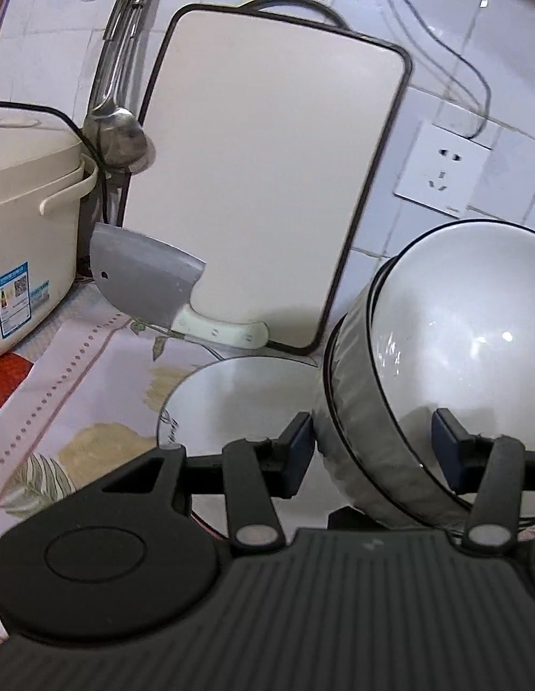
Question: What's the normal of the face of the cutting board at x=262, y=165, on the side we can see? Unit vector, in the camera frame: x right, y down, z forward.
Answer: [-0.17, 0.45, -0.88]

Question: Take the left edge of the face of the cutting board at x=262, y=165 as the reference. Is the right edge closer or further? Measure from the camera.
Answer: Closer.

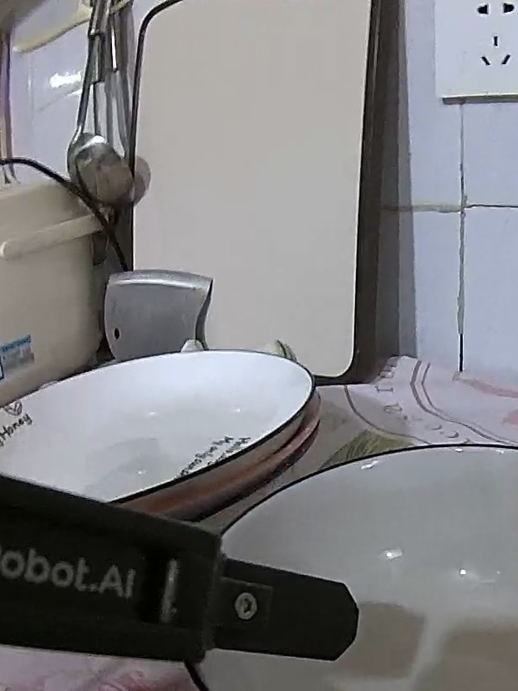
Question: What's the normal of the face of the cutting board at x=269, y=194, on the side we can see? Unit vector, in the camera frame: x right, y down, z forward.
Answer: [-0.71, 0.12, -0.69]

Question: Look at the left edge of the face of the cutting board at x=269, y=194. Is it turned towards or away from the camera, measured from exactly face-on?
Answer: Away.

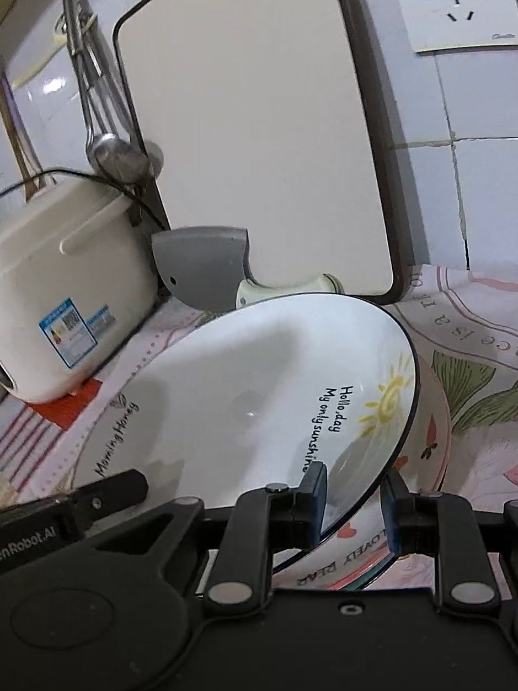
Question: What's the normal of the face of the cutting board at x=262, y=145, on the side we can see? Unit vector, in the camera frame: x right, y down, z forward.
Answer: [-0.59, 0.54, -0.61]

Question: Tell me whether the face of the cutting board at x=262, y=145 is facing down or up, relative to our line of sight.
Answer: Down.

